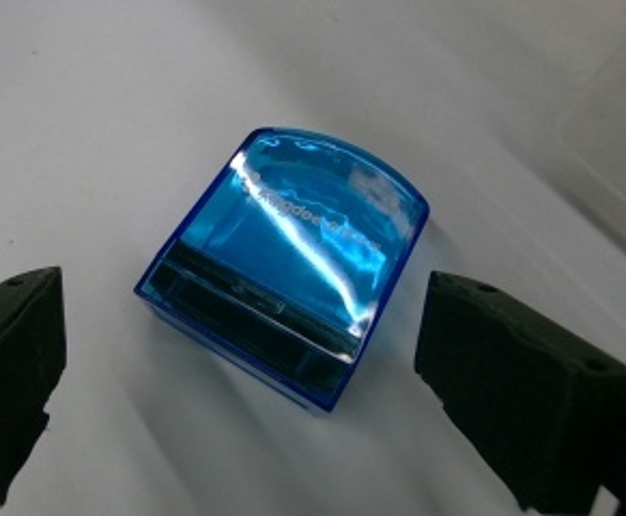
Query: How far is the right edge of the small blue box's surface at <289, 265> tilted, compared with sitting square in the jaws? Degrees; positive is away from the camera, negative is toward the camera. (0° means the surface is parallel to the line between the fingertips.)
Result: -9
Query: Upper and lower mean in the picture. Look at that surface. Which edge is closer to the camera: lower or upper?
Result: Lower.
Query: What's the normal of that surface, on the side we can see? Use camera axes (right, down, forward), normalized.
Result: (0.08, -0.36, -0.93)
